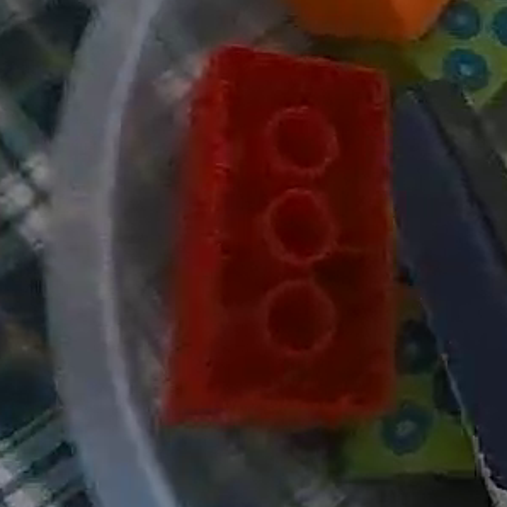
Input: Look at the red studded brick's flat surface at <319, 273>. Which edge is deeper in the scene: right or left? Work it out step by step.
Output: Normal (right, down, forward): x=0.24, y=-0.30, z=-0.92
Result: right
